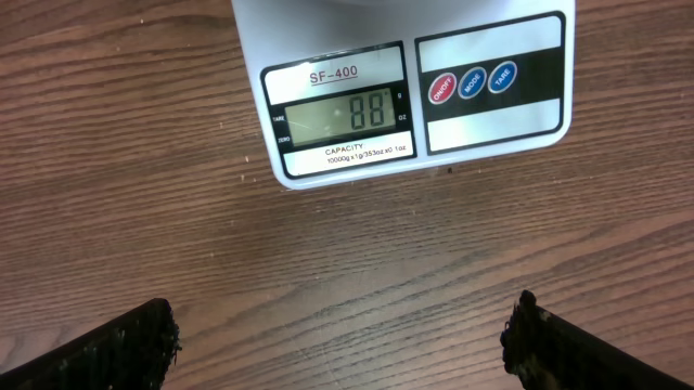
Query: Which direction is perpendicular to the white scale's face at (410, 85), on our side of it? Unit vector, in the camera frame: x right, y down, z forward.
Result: x=0.00, y=0.33, z=-0.95
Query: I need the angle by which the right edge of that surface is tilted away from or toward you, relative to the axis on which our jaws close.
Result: 0°
